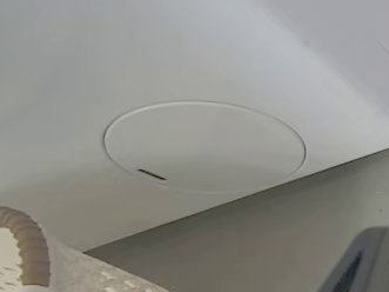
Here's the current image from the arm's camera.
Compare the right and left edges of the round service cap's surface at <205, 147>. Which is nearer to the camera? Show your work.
Normal (right, down, forward): x=-0.09, y=0.88, z=-0.47
Result: right

